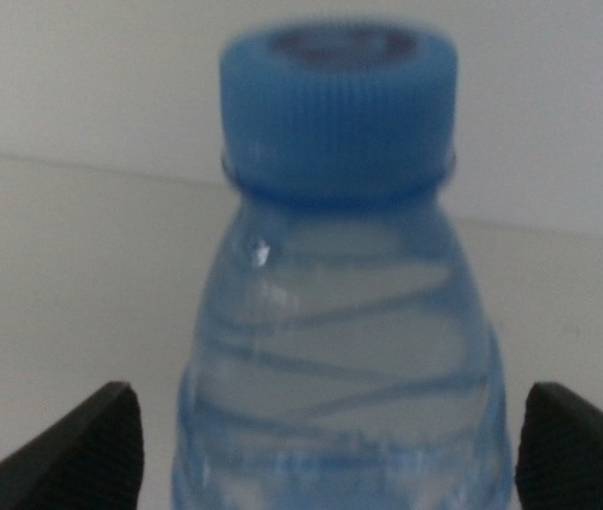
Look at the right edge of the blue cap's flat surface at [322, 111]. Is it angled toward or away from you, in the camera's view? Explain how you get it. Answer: Normal (right, down, forward): [-0.31, 0.48, -0.82]
Result: toward
